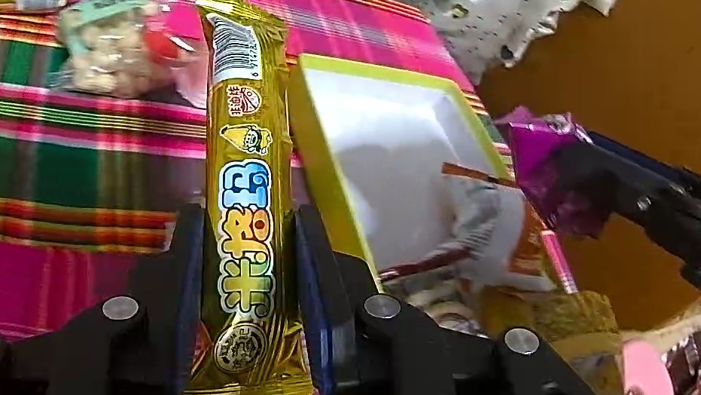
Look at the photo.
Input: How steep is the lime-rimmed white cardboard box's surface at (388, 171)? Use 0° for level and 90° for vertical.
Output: 1 degree
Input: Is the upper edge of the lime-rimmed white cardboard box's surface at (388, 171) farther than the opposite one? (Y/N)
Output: Y
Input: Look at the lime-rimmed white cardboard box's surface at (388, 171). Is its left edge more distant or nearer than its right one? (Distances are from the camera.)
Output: Nearer
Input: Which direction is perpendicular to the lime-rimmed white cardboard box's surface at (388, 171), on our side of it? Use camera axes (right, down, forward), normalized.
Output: x=0.50, y=-0.52, z=-0.69
